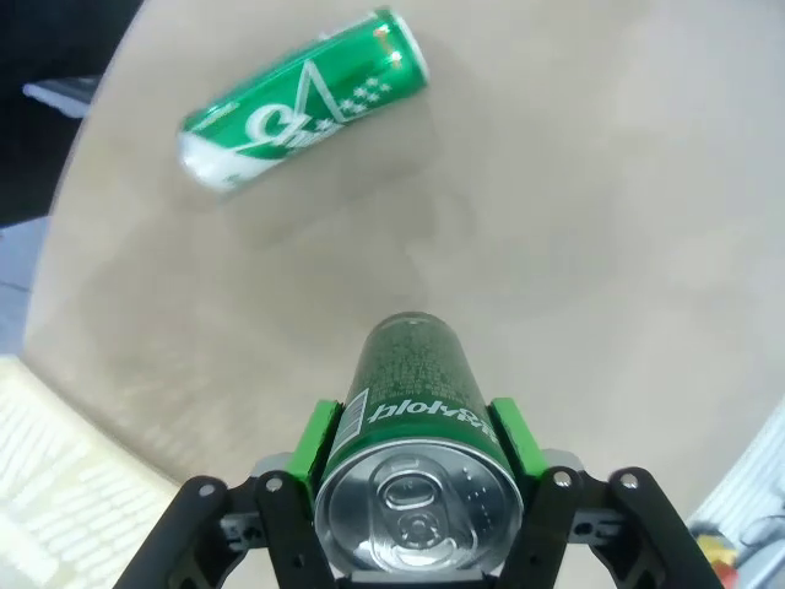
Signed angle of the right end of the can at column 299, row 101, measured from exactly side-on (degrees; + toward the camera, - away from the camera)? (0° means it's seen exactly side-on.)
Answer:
8
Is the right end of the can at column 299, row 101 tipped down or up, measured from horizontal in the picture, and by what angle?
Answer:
28 degrees up
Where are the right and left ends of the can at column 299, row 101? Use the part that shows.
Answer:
column 417, row 45 and column 186, row 169
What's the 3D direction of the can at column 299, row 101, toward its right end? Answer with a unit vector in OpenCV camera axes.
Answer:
x=0.90, y=-0.41, z=-0.13
